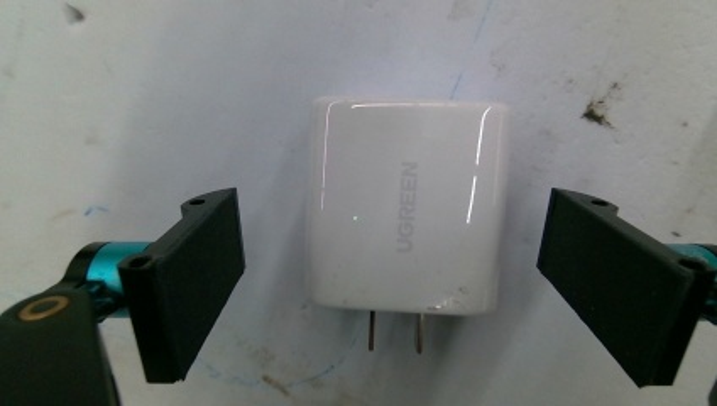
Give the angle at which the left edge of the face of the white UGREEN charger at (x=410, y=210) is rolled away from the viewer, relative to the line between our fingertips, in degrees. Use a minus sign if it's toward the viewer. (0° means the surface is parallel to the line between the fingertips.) 4
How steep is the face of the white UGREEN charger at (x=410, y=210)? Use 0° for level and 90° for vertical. 3 deg
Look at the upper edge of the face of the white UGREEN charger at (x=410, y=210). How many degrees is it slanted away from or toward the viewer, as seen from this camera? 4 deg toward
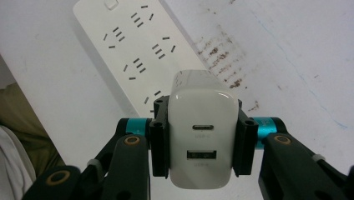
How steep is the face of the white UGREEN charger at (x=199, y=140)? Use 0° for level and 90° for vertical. 17 deg
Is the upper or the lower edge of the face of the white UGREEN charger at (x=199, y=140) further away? lower
